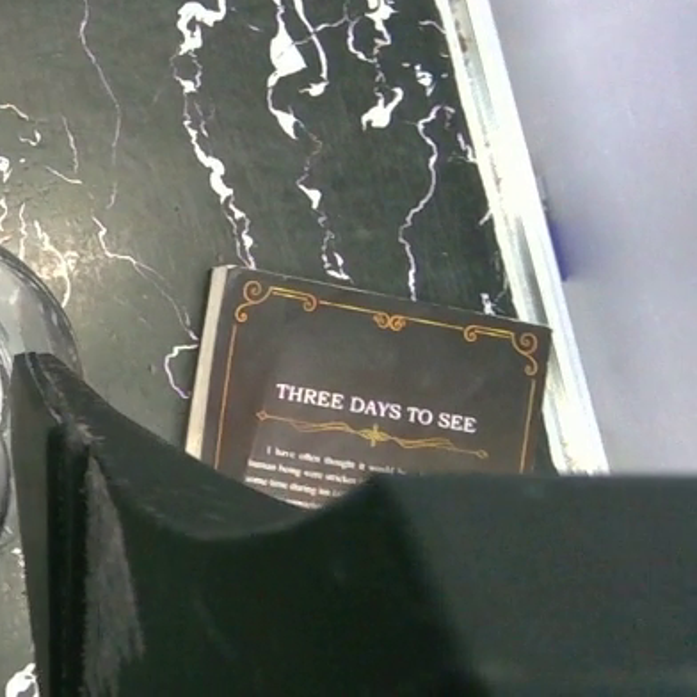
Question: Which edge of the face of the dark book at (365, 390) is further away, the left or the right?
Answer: right

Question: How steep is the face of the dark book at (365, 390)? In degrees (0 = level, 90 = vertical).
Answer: 2°

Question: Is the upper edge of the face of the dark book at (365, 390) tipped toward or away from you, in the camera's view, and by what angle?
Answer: toward by 5°

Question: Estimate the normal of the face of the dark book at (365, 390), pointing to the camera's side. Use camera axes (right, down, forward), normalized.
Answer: x=0.51, y=0.02, z=-0.86

